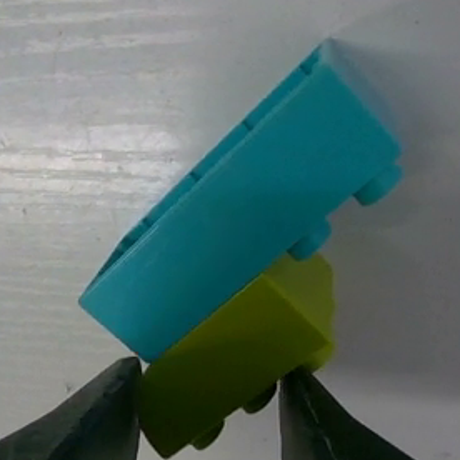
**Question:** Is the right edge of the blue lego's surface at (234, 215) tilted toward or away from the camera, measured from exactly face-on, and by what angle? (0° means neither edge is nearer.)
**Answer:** 6° toward the camera

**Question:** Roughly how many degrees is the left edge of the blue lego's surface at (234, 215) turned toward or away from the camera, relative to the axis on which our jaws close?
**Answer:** 6° away from the camera

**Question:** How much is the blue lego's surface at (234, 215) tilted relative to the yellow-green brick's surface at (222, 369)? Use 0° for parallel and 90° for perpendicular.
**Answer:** 4°

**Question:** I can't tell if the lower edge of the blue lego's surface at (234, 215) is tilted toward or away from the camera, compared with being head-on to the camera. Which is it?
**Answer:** Away from the camera

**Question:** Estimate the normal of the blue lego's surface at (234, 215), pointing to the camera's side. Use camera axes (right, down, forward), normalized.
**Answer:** x=-0.11, y=0.35, z=-0.93

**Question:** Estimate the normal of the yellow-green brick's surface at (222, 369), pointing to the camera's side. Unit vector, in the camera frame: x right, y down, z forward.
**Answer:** x=-0.07, y=0.40, z=-0.91

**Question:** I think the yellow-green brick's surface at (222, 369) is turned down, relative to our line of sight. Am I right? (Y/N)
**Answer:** Y

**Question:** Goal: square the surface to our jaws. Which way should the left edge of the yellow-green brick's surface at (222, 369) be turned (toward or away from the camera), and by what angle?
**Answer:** Turn it 3° toward the camera

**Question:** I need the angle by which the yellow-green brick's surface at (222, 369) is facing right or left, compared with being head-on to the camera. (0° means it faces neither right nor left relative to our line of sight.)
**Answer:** 6° left

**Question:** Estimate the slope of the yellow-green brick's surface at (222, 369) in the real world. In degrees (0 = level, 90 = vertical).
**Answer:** 5°

